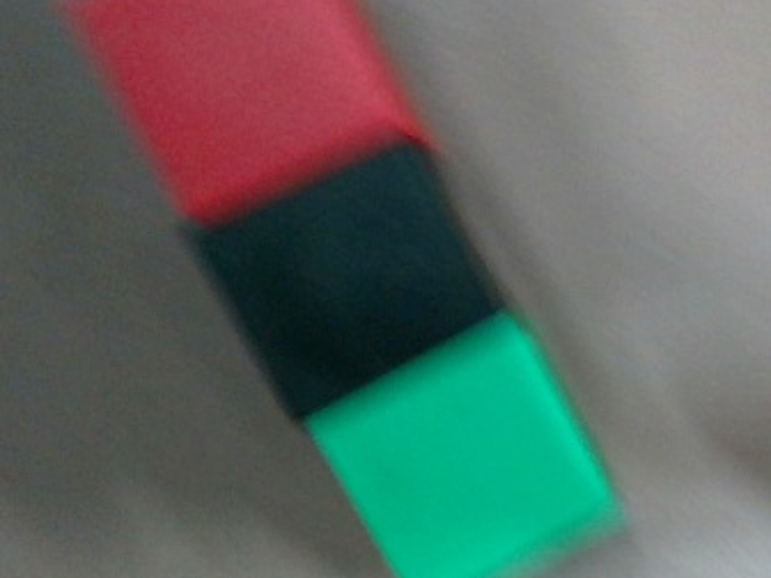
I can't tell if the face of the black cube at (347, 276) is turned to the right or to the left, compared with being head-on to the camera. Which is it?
Left
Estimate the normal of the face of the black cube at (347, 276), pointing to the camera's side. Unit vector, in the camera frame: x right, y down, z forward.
x=-0.19, y=0.01, z=-0.98
